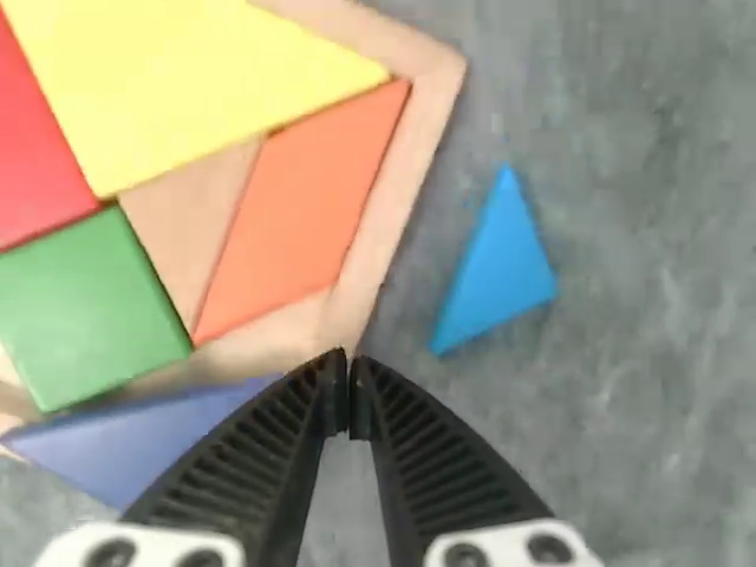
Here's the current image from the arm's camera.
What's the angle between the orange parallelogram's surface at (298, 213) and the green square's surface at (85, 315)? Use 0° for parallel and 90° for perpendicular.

3 deg

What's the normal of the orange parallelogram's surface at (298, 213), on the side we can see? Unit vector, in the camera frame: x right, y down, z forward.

[0.12, 0.14, -0.98]

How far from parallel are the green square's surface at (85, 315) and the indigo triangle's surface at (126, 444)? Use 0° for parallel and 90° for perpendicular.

4 deg

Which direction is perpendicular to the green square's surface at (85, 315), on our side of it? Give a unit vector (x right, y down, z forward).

[0.07, 0.13, -0.99]

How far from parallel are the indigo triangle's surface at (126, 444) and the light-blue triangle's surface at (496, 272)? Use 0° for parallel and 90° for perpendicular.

5 deg

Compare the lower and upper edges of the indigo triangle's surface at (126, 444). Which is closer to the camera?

the upper edge

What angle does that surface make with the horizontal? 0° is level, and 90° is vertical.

3 deg

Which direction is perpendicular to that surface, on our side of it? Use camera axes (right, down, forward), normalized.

[0.14, 0.13, -0.98]

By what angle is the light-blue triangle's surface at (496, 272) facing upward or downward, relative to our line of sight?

8 deg downward

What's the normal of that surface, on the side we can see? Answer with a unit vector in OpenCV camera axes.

[0.06, 0.15, -0.99]

